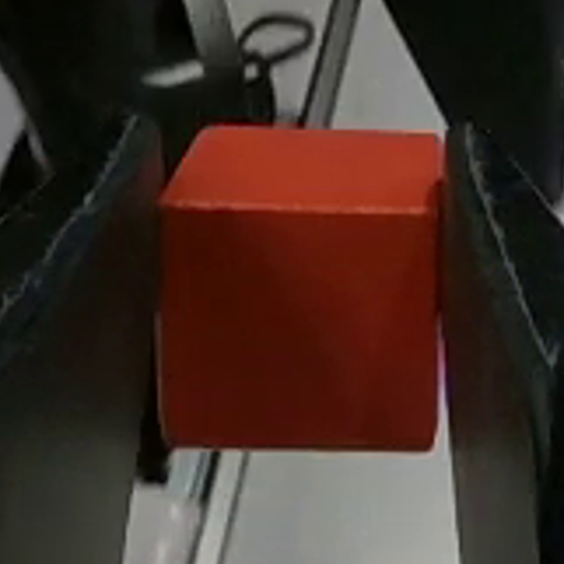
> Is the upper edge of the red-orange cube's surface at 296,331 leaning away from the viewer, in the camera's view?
nope
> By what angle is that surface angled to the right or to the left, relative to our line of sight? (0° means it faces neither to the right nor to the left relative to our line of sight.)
to the left by 3°
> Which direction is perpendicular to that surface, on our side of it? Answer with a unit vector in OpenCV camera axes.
[-0.05, 0.46, -0.88]
